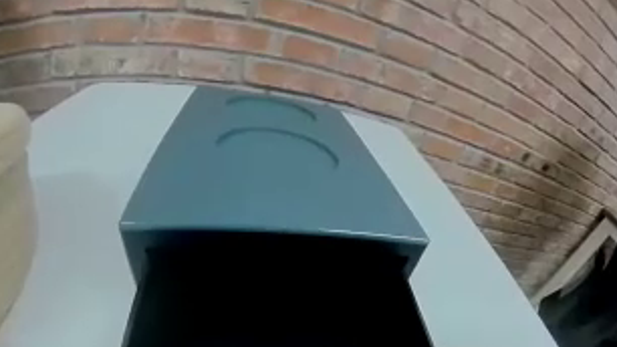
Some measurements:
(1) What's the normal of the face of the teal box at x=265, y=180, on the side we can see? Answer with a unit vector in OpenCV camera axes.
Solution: (0.21, -0.88, -0.42)
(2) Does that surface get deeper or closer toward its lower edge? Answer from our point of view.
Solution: Closer.
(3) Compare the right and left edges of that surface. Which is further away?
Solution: The right edge.
